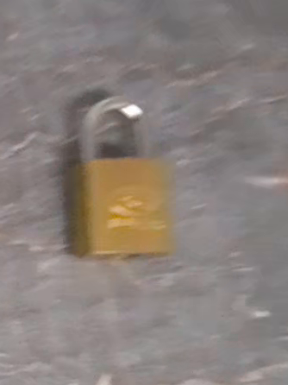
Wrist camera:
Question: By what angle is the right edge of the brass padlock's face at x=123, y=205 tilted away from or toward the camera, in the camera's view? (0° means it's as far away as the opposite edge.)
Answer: 37 deg away from the camera.

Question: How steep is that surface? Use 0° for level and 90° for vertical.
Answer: 5 deg.

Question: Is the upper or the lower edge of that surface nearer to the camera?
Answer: The lower edge.

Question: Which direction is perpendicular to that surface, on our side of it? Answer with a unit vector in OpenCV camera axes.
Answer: x=0.62, y=-0.19, z=-0.77

